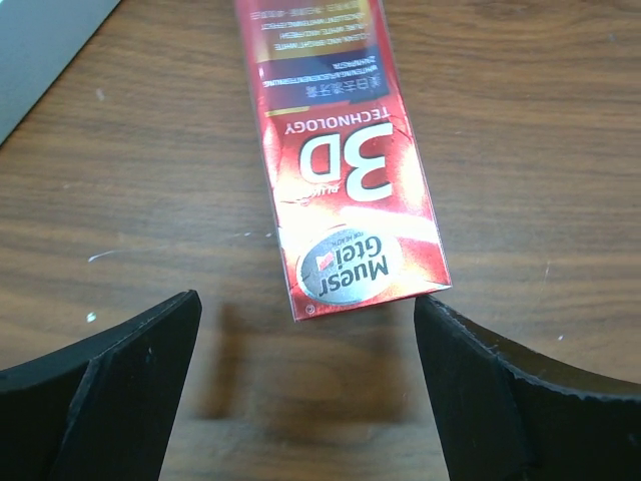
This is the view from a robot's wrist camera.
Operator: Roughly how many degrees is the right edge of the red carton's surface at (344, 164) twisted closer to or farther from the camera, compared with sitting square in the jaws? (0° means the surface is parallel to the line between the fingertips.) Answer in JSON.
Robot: {"direction": "farther", "degrees": 1}
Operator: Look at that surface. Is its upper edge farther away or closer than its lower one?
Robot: Farther away
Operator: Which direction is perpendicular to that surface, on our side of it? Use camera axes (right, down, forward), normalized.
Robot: [0.01, -0.14, -0.99]
